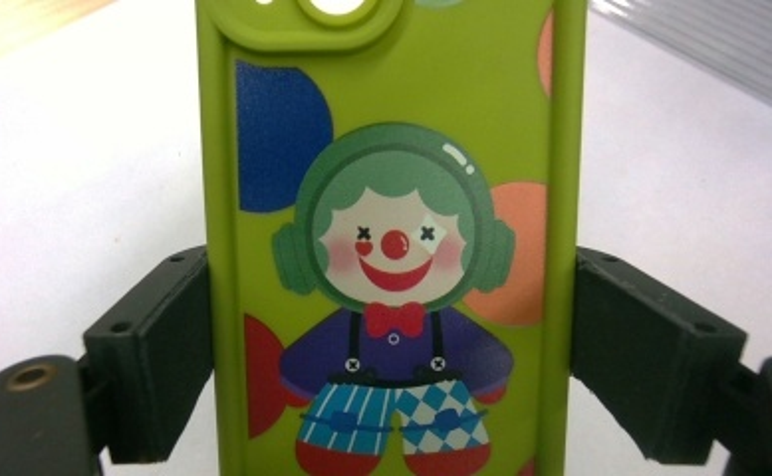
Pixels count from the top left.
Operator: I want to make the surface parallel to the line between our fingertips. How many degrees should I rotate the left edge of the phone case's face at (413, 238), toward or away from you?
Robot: 0°
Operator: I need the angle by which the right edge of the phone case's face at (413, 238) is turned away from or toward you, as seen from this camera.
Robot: away from me by 9°
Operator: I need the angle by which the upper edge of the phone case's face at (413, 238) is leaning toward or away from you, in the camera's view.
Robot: toward me by 8°
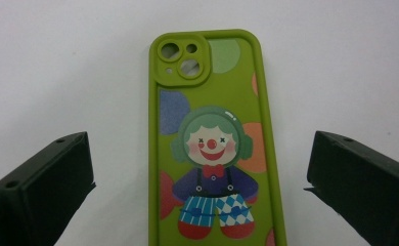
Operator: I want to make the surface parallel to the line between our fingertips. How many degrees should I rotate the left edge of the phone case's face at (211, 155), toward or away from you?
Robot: turn it toward me by 4°
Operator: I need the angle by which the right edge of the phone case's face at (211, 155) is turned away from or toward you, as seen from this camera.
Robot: away from me by 3°
